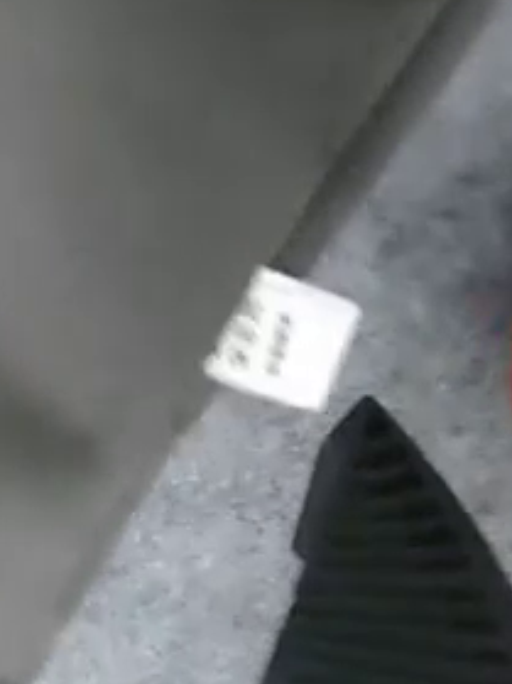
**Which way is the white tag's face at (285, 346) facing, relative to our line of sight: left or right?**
Right

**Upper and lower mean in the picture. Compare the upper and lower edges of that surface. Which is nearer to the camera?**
The upper edge

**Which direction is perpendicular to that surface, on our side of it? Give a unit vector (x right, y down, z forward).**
[0.29, 0.62, -0.73]

